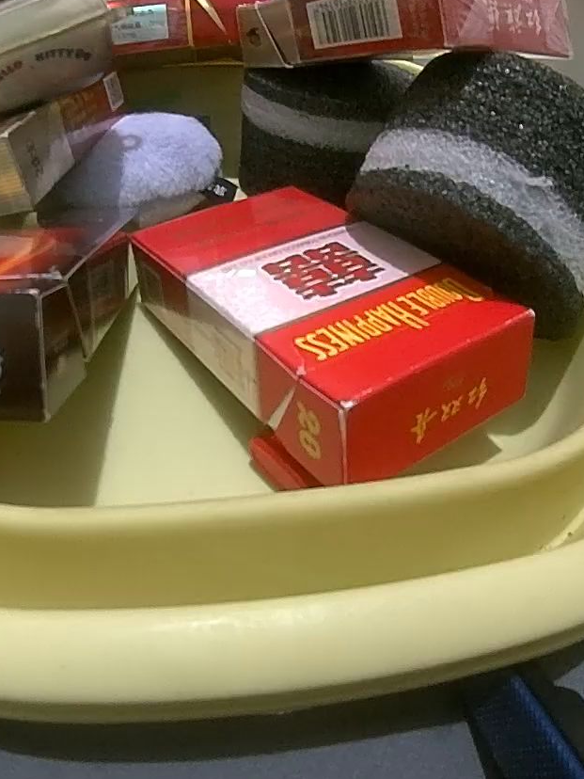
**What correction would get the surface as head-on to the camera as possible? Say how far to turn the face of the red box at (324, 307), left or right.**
Turn it 3° left.

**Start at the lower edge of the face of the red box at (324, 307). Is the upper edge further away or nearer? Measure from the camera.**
Further away.

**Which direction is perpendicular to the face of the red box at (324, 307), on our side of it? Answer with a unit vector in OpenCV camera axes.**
(0.00, -0.75, -0.67)

